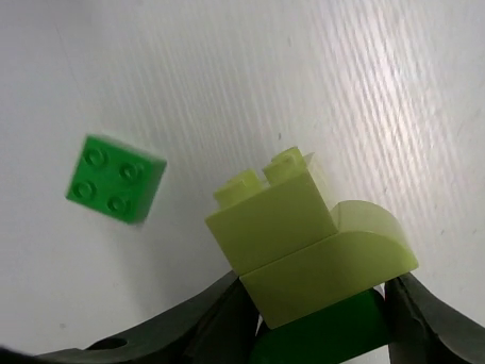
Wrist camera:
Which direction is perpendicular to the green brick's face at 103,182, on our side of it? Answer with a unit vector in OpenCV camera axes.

x=-0.15, y=0.01, z=-0.99

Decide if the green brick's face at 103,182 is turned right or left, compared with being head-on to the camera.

Left.

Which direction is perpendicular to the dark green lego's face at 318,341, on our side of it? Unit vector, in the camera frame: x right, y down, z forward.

x=-0.20, y=0.17, z=-0.97

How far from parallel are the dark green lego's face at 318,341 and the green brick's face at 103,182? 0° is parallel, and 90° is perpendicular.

10 degrees.

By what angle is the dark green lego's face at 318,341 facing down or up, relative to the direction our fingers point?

36 degrees up.

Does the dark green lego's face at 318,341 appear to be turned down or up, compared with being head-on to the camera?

Down.

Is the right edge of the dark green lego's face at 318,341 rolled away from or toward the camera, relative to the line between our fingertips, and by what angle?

2 degrees away.

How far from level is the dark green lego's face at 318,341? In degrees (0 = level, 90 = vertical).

6 degrees.

